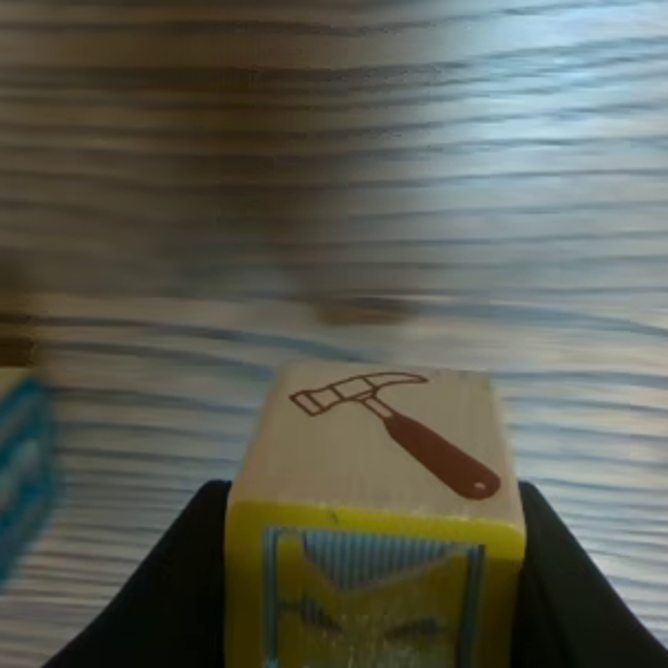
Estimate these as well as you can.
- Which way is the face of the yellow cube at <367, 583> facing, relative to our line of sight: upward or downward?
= Downward
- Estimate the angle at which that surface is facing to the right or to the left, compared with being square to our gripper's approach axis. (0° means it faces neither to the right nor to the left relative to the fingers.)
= 1° to the left
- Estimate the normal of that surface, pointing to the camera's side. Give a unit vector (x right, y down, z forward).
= [-0.04, 0.31, -0.95]
